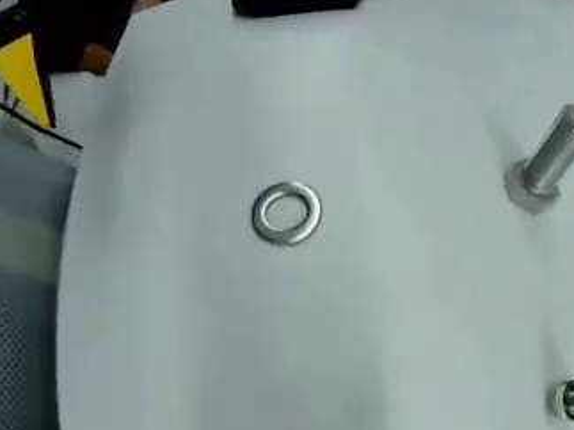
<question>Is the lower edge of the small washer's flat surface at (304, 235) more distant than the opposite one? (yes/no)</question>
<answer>No.</answer>
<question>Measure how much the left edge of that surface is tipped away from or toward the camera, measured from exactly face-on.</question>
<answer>7° away.</answer>
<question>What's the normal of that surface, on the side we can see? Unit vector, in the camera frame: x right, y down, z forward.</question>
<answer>x=-0.14, y=-0.51, z=-0.85</answer>
